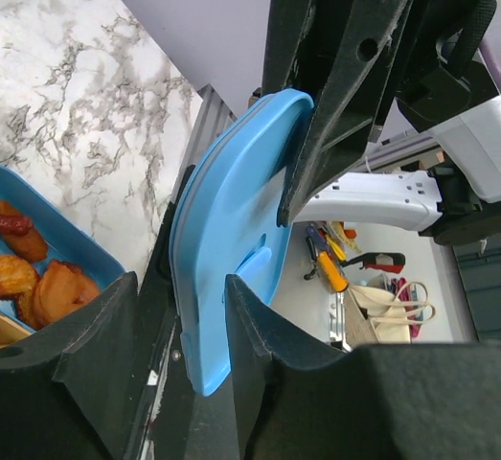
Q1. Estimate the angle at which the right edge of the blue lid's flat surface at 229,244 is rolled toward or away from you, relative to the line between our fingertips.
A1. away by 58°

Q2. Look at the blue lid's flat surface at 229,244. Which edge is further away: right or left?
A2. right

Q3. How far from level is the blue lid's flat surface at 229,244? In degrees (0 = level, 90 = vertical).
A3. 41°

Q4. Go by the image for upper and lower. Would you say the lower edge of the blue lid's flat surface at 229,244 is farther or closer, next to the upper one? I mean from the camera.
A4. farther

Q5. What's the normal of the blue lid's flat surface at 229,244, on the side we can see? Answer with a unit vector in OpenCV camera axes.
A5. x=0.89, y=0.38, z=-0.26

